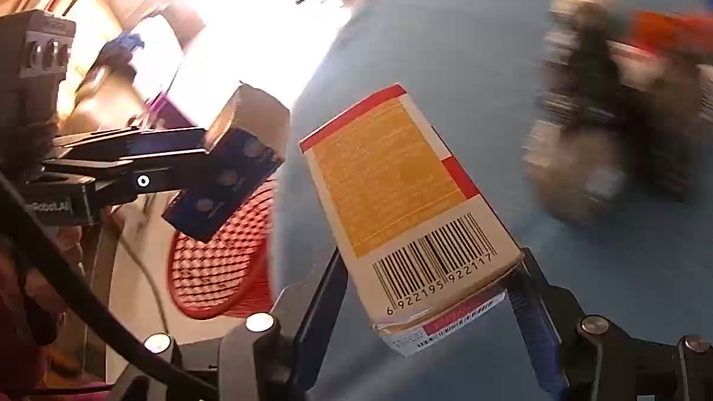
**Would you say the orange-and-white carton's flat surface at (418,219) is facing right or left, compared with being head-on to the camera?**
left

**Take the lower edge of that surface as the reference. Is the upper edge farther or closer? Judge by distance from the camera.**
farther

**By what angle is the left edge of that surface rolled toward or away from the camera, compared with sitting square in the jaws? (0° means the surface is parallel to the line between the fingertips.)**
10° away

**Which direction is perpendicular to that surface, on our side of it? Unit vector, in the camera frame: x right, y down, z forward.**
[-0.31, -0.48, -0.82]

